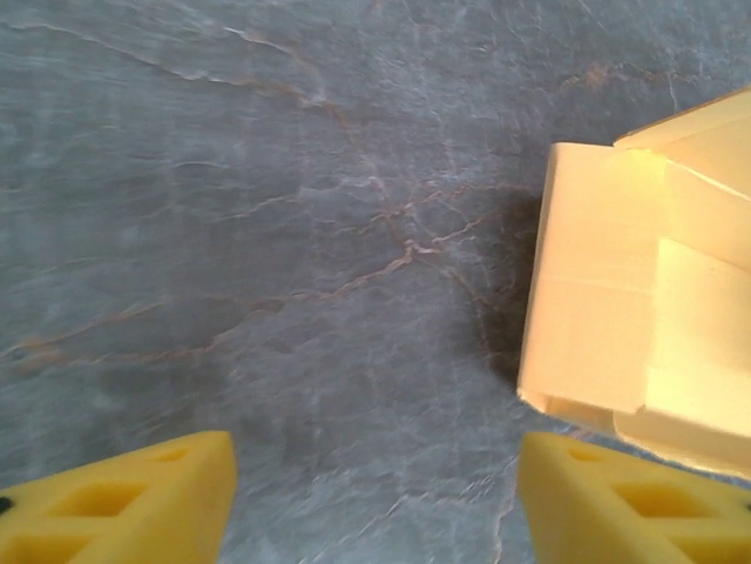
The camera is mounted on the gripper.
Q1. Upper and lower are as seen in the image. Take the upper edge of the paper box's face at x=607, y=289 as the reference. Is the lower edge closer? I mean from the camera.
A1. yes

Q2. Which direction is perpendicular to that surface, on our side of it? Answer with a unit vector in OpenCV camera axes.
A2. [-0.22, -0.33, -0.92]

